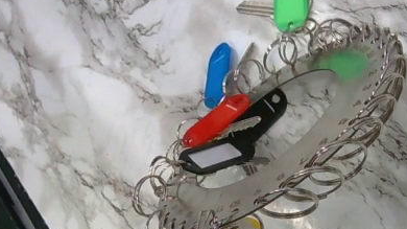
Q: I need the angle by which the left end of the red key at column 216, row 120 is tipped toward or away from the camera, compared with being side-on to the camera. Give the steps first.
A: Ends: left column 185, row 146; right column 247, row 95
Axis, right to left (right, down, forward): [-0.77, 0.62, -0.15]
Result: Toward by 10 degrees.
